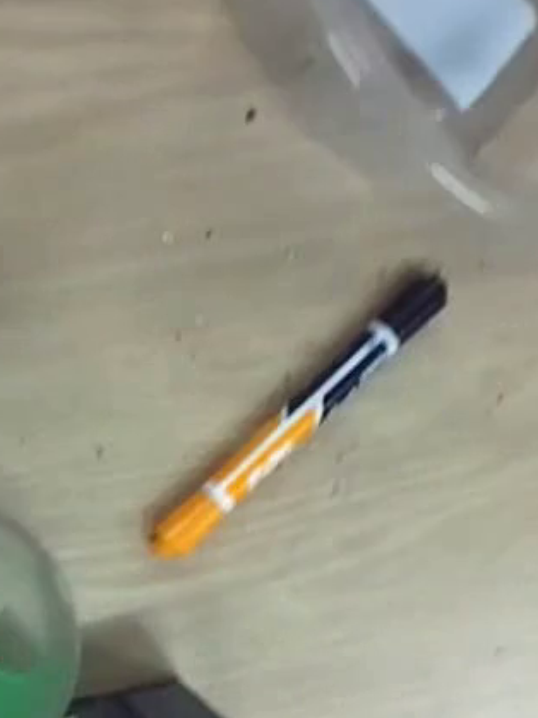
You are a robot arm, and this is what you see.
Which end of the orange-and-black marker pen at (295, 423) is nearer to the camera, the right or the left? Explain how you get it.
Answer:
Ends: right (445, 282); left (156, 553)
Axis, left to right (right, down, forward): [0.70, -0.66, 0.26]
Result: left
